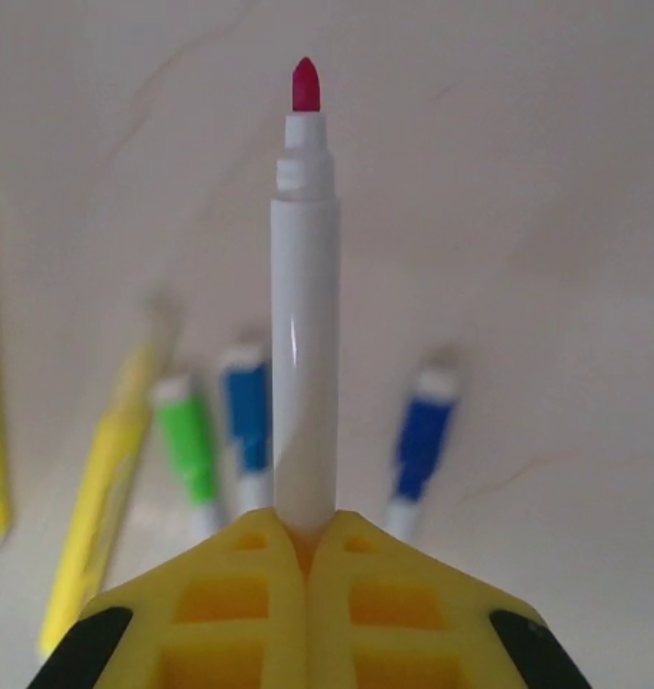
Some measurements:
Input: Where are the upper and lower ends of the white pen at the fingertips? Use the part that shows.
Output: column 305, row 59 and column 302, row 533
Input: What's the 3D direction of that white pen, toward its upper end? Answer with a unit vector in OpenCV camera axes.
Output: [0.01, -0.98, -0.20]
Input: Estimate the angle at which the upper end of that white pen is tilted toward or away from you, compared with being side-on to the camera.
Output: 8° toward.
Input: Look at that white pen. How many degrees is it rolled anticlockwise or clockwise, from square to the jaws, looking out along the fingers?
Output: 0°.
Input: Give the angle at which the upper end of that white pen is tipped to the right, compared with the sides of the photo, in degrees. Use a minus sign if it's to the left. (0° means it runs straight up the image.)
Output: 0
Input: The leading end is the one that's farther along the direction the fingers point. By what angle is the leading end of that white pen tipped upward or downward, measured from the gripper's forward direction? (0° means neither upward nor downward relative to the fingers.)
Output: 75° up.
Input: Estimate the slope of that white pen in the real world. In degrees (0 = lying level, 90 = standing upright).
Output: 3°.
